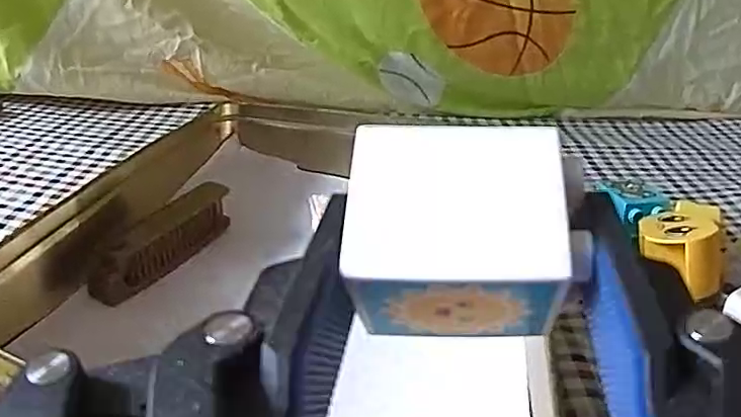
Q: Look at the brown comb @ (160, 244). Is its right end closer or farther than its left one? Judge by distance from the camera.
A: Farther.
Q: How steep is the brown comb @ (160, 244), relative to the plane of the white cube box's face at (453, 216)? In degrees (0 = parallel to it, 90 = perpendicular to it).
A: 34 degrees.
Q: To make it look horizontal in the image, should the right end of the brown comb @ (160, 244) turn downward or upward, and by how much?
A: Turn it 36 degrees down.
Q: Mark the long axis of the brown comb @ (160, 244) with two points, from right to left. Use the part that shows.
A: (230, 193) and (91, 295)
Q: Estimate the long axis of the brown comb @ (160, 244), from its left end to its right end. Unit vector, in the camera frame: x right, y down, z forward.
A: [0.39, -0.45, 0.80]
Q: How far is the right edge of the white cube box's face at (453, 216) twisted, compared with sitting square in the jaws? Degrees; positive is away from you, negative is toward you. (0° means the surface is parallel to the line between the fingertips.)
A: -1
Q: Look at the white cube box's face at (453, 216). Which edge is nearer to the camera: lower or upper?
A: Lower.
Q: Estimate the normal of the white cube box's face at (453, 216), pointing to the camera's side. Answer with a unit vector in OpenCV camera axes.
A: [-0.13, -0.45, -0.88]
